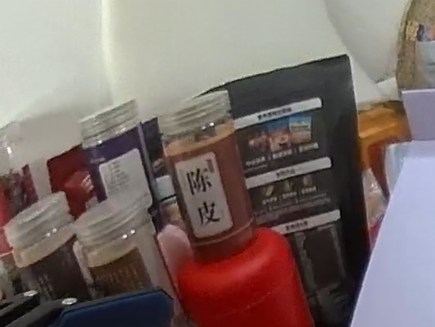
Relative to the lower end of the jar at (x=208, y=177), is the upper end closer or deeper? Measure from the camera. closer
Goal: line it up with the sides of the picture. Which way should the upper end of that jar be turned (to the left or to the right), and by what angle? turn it right by 12 degrees
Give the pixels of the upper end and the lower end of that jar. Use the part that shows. (x=194, y=96) and (x=228, y=257)
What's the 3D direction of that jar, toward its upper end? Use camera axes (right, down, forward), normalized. [-0.24, -0.96, -0.15]
